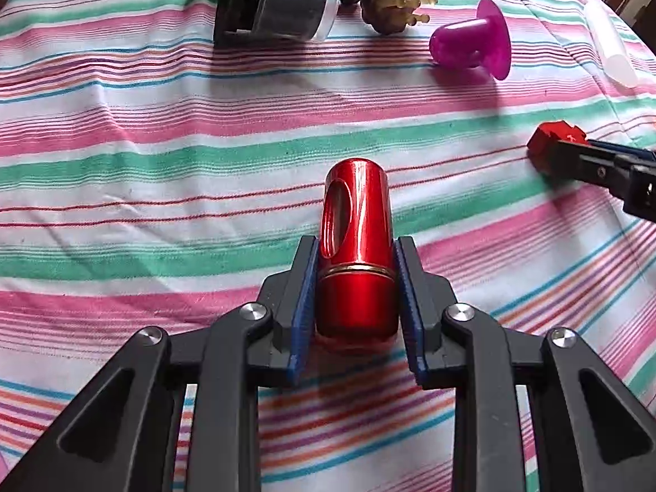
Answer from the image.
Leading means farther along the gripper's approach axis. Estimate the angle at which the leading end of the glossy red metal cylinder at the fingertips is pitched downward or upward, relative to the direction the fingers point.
35 deg up.
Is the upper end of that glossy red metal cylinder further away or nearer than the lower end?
Further away.
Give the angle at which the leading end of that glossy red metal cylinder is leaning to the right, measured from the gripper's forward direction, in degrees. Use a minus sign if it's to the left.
1
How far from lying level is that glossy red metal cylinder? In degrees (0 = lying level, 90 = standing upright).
4 deg.
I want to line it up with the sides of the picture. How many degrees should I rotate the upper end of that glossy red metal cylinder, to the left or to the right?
Turn it 1 deg left.
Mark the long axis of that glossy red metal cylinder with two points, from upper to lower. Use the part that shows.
[359, 158] and [357, 344]
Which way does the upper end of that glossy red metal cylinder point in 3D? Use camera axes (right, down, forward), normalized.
(0.06, -0.91, 0.42)
